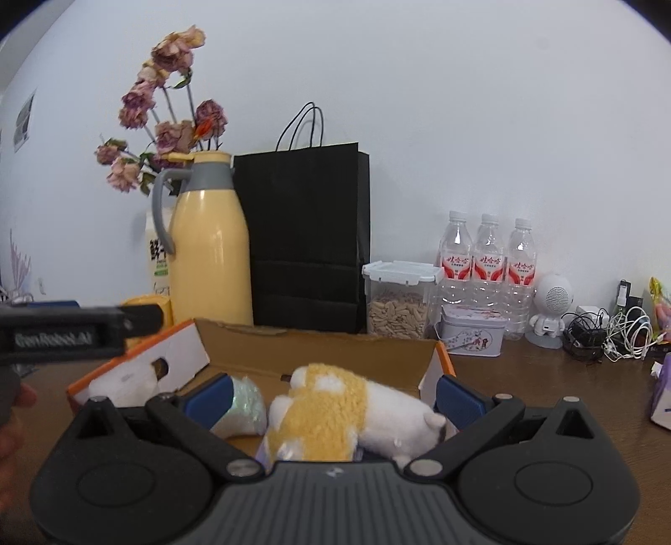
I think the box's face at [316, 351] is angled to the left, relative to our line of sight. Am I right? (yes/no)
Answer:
yes
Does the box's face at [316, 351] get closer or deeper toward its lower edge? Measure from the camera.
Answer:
deeper
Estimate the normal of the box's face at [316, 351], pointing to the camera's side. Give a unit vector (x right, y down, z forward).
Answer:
(-0.19, 0.20, -0.96)
